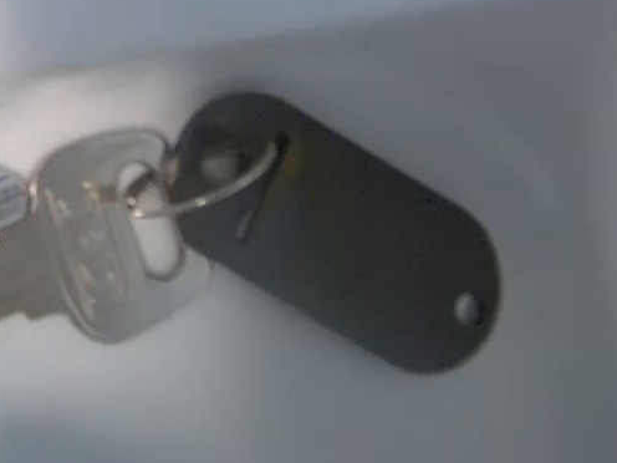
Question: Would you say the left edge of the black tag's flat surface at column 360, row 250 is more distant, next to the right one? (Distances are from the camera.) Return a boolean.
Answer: false

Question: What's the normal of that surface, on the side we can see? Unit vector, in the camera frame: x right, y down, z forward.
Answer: (0.58, 0.09, -0.81)

